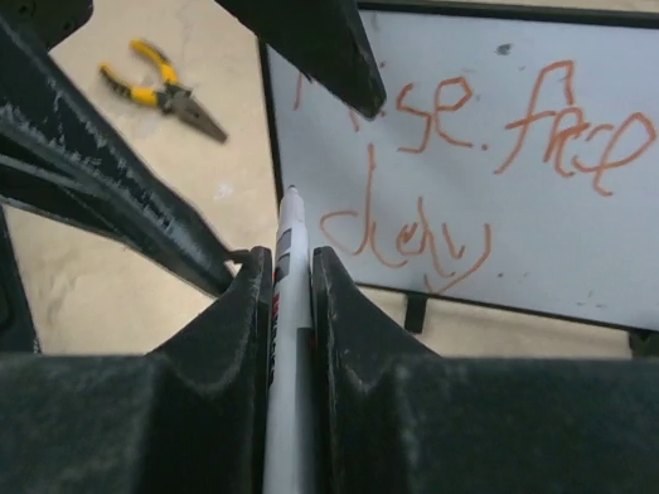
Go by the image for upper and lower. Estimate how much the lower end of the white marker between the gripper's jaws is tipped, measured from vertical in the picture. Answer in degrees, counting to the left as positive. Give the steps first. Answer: Ends: lower (290, 493); upper (293, 187)
Result: 0
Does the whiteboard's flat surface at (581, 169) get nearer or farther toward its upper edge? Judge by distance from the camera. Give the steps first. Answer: Normal (right, down, forward): [-0.20, 0.76, -0.62]
Result: Nearer.
